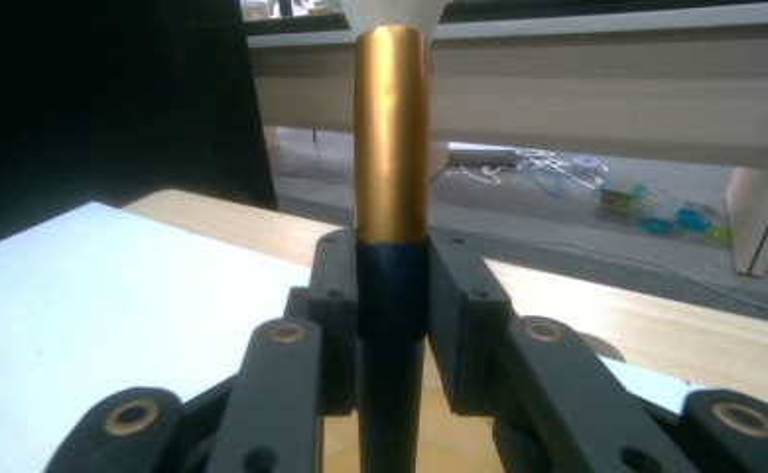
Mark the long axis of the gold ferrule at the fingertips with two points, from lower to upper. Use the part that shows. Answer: <394, 242> and <396, 26>
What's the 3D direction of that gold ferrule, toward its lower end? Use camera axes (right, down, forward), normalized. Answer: [-0.01, 1.00, 0.05]
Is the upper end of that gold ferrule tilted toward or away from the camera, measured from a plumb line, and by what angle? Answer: 27° away from the camera.
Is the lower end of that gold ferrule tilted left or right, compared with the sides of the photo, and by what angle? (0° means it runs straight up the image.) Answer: 1° left.
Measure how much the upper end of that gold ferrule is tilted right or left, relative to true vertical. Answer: 2° right.
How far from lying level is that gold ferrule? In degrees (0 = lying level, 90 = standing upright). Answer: 63°.
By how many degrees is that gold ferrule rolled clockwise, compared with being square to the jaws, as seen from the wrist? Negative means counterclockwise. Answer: 0
